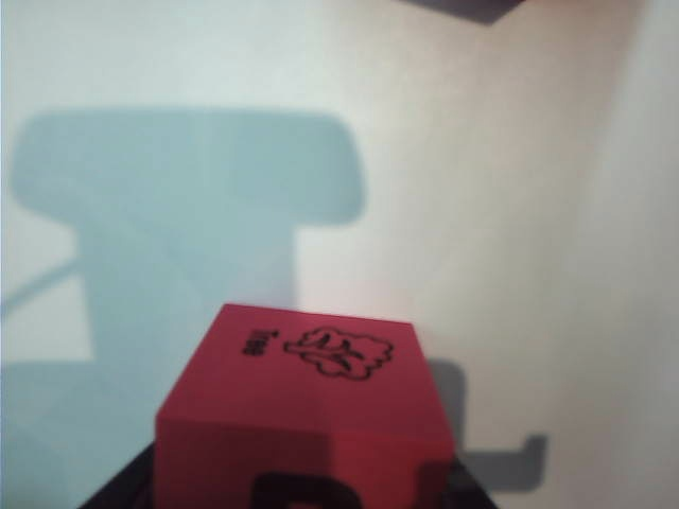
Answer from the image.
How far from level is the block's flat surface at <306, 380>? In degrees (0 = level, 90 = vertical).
89 deg
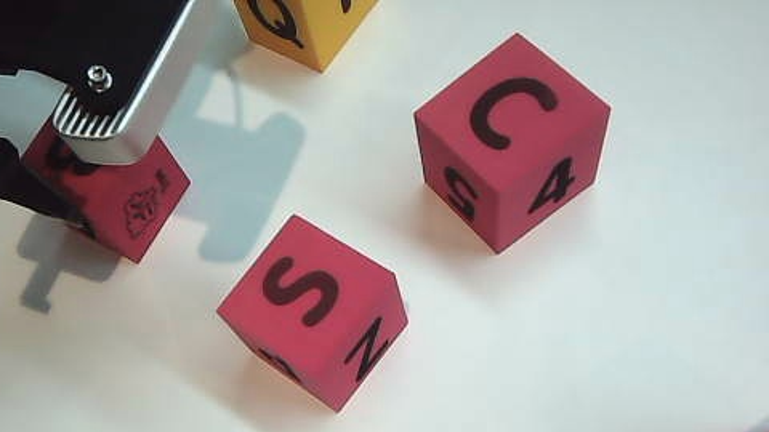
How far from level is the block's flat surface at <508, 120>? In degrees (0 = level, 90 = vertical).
1 deg
